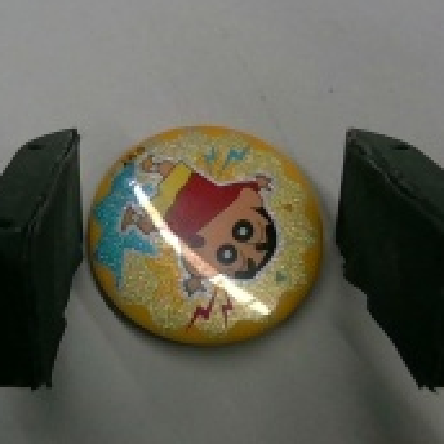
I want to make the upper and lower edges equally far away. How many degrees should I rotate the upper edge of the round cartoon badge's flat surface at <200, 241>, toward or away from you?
turn it 20° toward me
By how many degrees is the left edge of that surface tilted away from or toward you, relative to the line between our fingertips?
1° away from me
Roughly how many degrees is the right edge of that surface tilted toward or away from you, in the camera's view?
3° away from me
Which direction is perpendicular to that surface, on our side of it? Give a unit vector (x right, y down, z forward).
(0.08, -0.37, -0.93)
